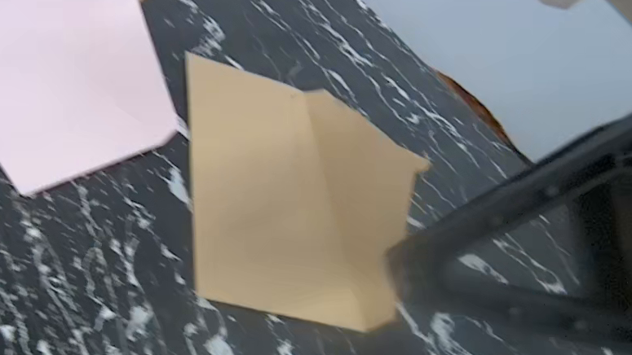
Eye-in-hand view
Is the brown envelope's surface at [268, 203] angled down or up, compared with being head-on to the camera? Up.
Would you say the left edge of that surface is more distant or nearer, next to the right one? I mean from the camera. Nearer.
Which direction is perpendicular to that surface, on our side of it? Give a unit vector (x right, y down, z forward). x=0.52, y=-0.64, z=-0.57
